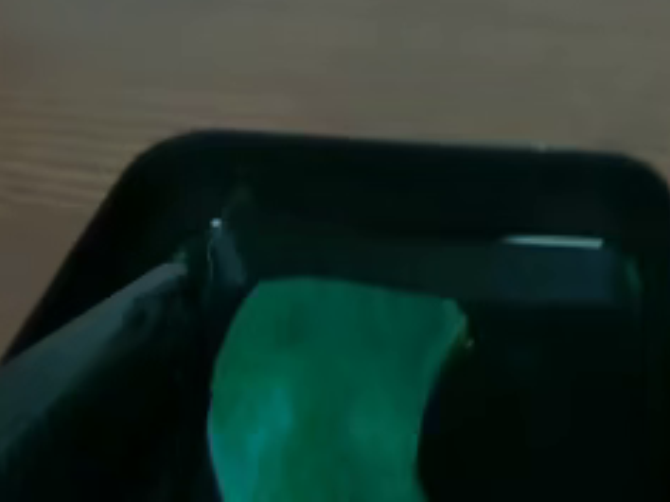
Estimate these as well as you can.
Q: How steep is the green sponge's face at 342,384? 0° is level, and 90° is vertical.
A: 8°
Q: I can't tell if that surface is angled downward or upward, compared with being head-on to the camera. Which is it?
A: Upward
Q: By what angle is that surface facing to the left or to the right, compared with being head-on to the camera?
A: To the left by 5°
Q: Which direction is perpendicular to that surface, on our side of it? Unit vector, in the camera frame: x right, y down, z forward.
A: (-0.08, -0.59, -0.81)
